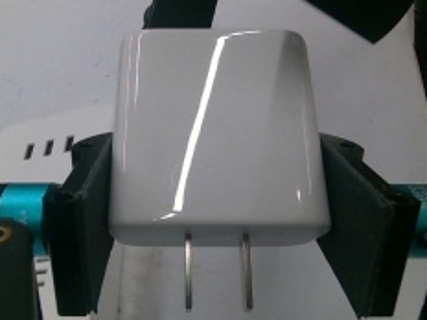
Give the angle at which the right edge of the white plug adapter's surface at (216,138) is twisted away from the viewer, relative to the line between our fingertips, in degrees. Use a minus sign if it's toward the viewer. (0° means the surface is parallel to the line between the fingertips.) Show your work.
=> Normal (right, down, forward): x=0.03, y=-0.43, z=-0.90
Line between the fingertips: x=1.00, y=0.00, z=0.09
Result: -3
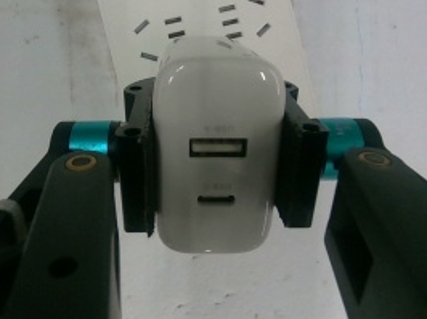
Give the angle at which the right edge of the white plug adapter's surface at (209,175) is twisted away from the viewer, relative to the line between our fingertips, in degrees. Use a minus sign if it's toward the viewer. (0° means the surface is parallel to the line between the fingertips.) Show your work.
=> Normal (right, down, forward): x=0.07, y=0.37, z=-0.93
Line between the fingertips: x=0.99, y=0.00, z=0.10
Result: -2
